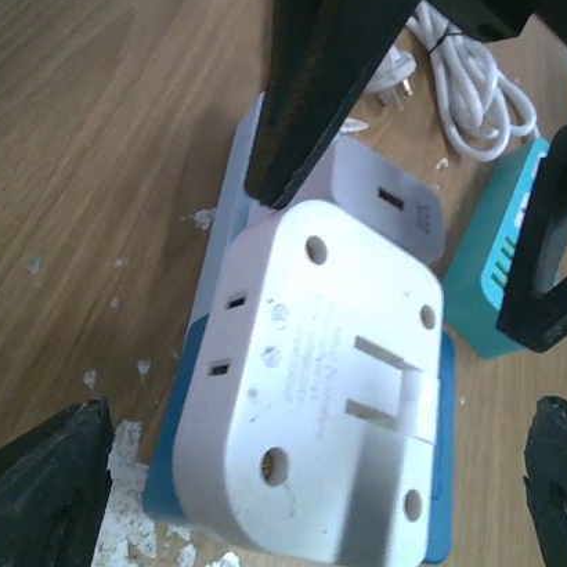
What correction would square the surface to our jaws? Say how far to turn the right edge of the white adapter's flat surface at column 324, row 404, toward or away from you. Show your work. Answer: Normal (right, down, forward): [0.63, -0.19, -0.75]
Line between the fingertips: [1.00, -0.01, -0.06]
Result: turn it toward me by 43 degrees
